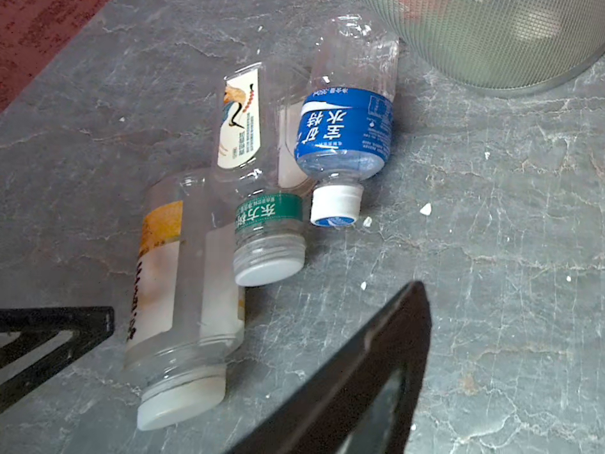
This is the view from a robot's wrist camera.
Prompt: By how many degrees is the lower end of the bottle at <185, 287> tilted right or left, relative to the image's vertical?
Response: 2° left

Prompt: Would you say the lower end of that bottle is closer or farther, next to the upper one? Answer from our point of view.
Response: closer

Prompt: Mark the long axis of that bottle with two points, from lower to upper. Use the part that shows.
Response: <181, 421> and <189, 170>

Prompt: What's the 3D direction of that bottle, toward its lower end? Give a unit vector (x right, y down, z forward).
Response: [0.16, 0.93, -0.32]

